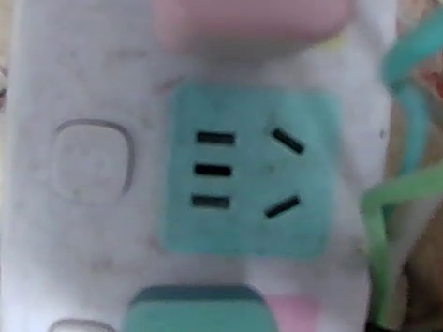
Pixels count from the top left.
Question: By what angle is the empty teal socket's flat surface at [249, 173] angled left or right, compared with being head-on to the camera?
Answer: Right by 8 degrees.

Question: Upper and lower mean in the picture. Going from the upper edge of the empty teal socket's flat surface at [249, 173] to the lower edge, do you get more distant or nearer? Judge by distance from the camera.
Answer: More distant.

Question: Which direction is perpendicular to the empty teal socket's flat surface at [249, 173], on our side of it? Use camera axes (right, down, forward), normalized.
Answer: x=0.09, y=0.15, z=-0.98

